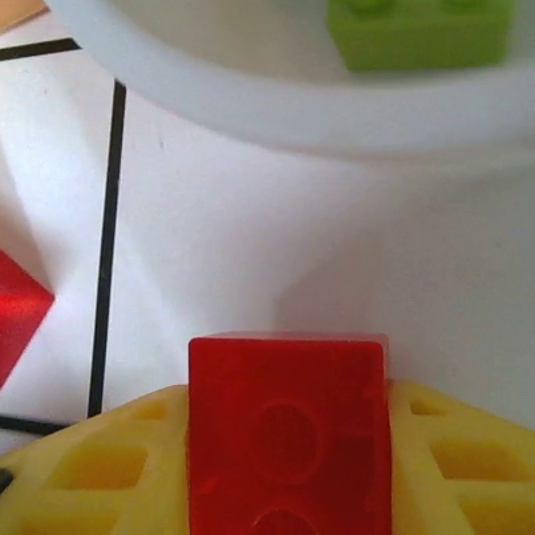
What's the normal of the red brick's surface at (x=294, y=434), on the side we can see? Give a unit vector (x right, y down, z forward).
x=-0.23, y=0.02, z=-0.97
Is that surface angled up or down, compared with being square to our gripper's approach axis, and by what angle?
up by 31°
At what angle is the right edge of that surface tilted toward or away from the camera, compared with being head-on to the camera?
toward by 11°
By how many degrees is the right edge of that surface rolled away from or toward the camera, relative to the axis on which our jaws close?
toward by 11°
